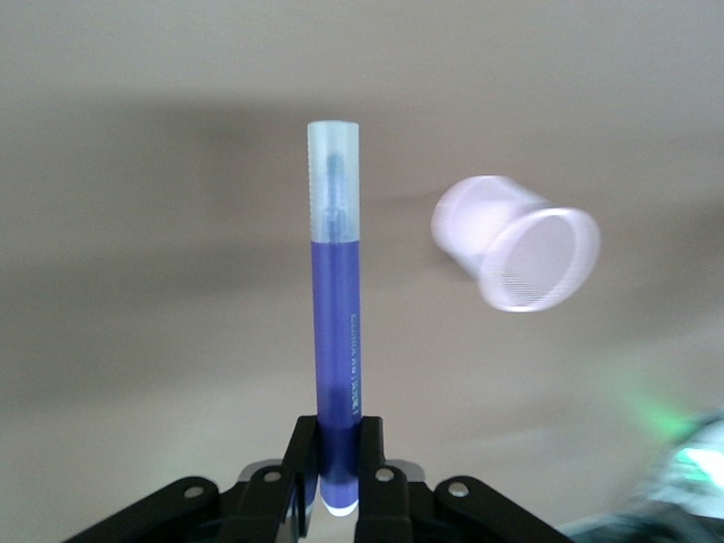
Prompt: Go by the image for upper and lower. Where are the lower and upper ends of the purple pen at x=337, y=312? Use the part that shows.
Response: x=342, y=515 and x=333, y=121

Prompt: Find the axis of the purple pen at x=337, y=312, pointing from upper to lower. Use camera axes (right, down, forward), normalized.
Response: x=0.01, y=0.99, z=0.15

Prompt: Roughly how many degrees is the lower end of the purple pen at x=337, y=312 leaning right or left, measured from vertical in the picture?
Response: 1° right

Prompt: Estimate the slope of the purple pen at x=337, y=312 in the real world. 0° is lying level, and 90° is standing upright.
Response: 22°

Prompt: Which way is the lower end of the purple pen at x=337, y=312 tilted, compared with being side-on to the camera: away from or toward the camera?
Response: away

